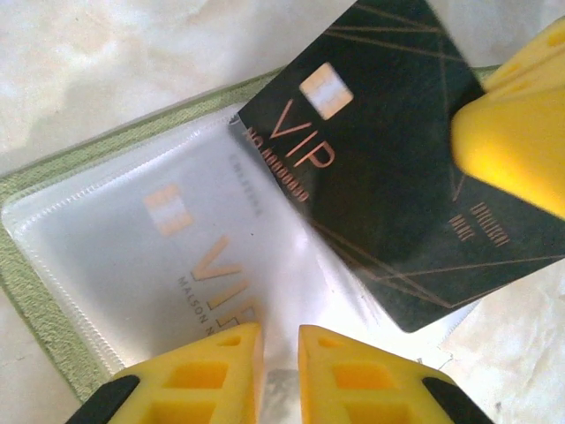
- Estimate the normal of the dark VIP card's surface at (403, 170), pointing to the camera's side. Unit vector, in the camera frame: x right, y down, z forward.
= (-0.21, 0.31, -0.93)
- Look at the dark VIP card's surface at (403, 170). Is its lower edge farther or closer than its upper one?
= farther
